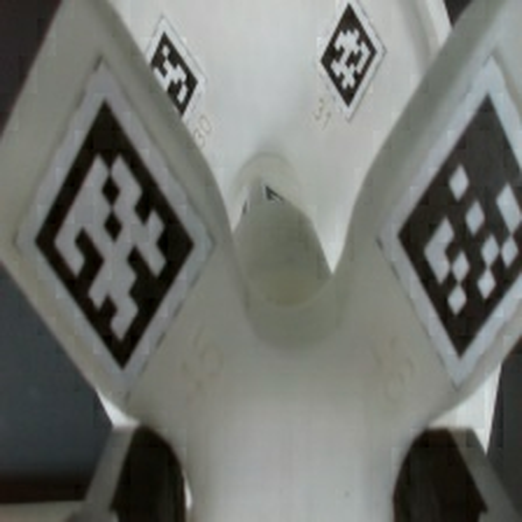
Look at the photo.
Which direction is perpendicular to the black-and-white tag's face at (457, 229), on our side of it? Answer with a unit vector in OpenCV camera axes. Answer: [0.00, 0.37, -0.93]
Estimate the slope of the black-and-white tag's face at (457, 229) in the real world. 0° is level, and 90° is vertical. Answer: 3 deg
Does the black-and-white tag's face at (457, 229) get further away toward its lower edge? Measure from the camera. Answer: yes
